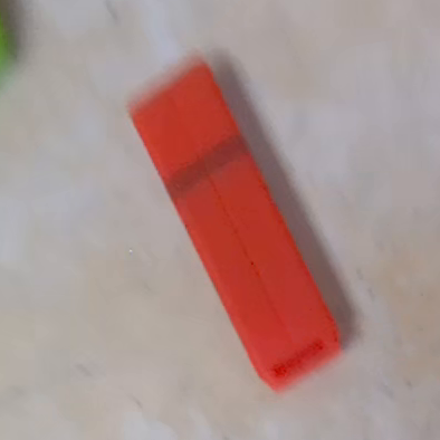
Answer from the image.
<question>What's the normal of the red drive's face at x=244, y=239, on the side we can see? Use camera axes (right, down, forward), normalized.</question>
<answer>[-0.32, -0.29, -0.90]</answer>
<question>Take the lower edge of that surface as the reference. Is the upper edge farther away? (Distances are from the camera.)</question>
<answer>yes</answer>
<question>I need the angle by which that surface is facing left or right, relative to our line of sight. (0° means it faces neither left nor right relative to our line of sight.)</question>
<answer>left by 18°</answer>
